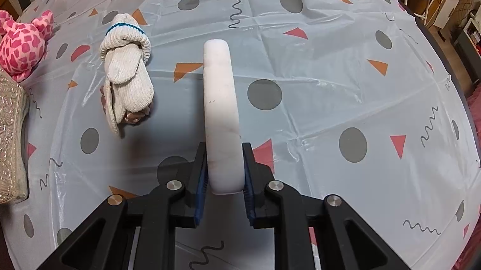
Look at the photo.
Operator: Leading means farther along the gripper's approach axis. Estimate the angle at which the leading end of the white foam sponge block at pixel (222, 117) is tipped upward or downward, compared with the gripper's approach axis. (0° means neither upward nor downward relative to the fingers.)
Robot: 47 degrees up
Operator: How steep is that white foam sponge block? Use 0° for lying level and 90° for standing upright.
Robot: 0 degrees
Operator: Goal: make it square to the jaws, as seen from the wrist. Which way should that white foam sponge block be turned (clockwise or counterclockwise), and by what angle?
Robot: turn it 5 degrees CW
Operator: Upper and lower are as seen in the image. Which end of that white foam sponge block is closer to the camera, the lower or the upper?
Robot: lower
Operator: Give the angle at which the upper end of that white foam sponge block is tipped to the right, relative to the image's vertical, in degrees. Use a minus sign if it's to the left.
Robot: -4
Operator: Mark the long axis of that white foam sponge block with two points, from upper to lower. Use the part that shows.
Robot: (217, 39) and (227, 194)
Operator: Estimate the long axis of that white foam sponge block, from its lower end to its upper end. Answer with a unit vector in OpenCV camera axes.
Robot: [-0.09, -0.95, 0.29]
